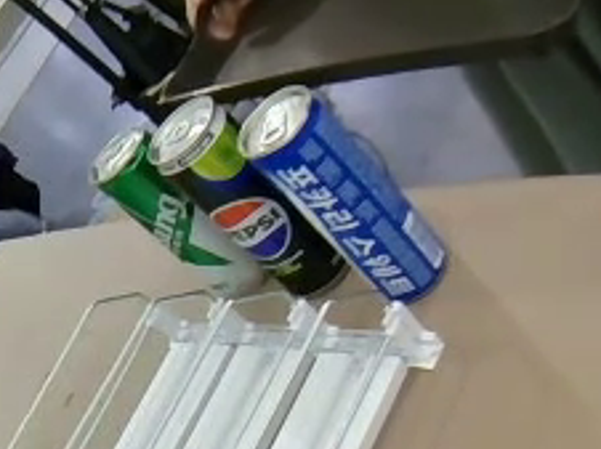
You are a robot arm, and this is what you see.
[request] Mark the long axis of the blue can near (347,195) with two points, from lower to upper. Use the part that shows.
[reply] (430,290) and (260,103)
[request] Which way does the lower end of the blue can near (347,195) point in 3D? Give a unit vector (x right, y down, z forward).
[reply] [0.62, 0.65, 0.44]
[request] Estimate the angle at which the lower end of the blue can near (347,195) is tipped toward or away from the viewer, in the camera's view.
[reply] 27° away from the viewer.
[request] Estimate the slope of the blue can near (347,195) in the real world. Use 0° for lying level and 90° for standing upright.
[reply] 85°.
